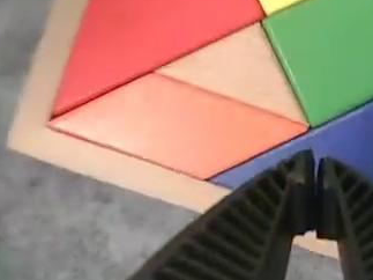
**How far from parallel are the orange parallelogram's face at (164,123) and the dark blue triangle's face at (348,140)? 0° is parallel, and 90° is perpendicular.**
3°

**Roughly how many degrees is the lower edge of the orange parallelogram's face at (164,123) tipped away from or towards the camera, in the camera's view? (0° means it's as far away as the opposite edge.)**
4° away

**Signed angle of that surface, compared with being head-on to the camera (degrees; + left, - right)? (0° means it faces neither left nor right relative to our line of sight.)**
18

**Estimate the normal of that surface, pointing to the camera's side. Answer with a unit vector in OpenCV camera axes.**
x=-0.28, y=0.09, z=-0.96

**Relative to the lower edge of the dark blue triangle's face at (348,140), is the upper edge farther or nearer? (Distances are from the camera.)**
nearer

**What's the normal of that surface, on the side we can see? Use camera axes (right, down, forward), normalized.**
x=-0.27, y=0.14, z=-0.95

